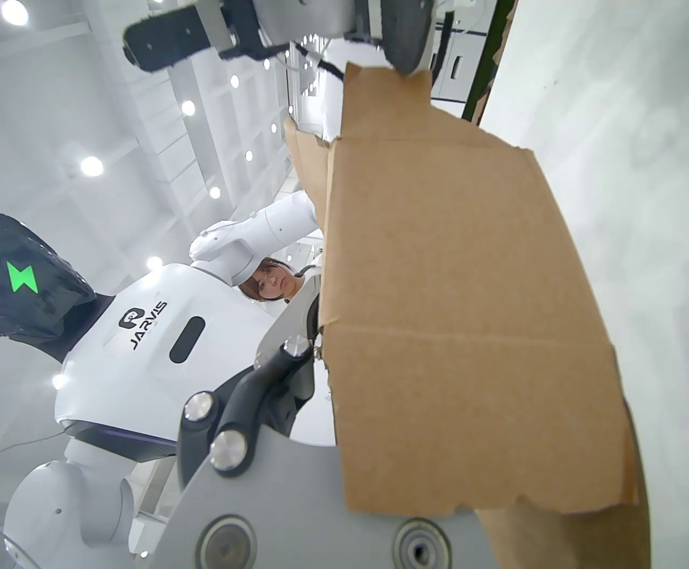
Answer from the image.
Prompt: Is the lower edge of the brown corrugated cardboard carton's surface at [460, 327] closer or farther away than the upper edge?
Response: Closer

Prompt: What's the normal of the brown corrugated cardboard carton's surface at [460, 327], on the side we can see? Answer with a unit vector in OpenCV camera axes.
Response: x=0.01, y=-0.44, z=-0.90

